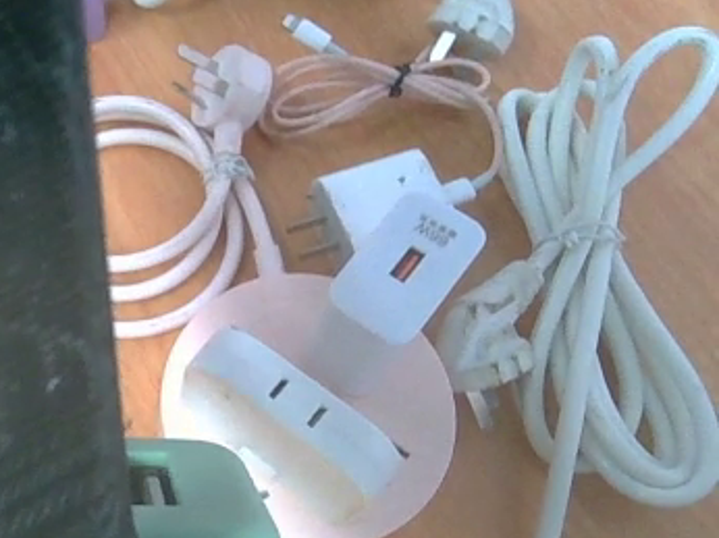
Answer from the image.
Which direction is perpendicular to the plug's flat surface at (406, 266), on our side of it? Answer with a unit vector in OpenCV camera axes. x=0.21, y=-0.46, z=-0.86
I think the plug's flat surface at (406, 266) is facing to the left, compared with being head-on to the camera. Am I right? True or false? False
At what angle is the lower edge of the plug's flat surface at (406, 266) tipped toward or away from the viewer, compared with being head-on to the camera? Toward the viewer by 28 degrees
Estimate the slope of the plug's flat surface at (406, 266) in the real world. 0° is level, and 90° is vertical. 1 degree
